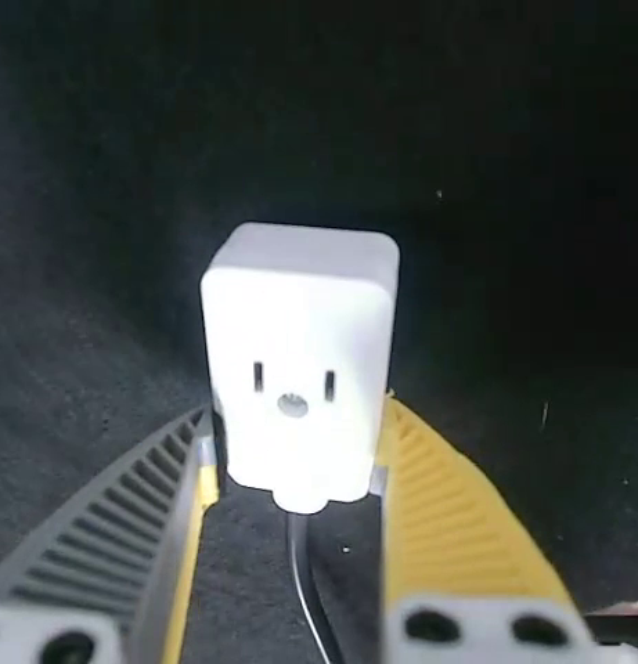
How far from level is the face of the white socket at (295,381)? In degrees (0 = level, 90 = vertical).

11 degrees

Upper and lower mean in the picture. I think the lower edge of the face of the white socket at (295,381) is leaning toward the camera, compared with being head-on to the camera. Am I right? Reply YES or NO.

NO

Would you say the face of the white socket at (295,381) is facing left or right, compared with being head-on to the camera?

left

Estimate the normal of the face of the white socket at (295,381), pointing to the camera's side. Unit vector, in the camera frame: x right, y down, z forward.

[-0.09, 0.60, -0.80]

